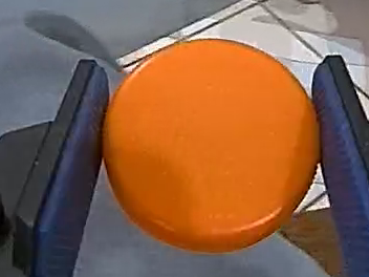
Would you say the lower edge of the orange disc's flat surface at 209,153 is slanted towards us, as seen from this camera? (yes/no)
yes
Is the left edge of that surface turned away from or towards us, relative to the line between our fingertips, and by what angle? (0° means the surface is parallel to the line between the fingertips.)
0°
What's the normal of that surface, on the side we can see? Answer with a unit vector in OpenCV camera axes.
[-0.02, -0.20, -0.98]
